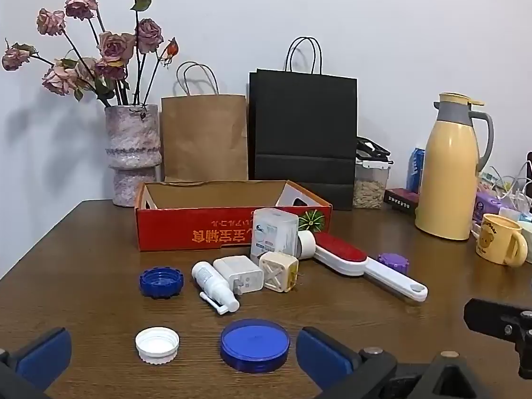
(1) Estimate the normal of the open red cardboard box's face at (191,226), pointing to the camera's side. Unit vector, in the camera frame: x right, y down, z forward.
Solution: x=0.28, y=0.30, z=-0.91
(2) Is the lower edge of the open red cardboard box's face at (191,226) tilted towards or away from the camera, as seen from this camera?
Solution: away
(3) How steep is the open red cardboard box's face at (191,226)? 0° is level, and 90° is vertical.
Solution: 87 degrees
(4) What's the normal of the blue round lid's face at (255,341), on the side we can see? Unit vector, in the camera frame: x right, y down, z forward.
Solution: x=0.05, y=-0.97, z=-0.25
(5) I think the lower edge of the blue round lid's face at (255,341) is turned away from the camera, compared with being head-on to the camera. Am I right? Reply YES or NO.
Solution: NO
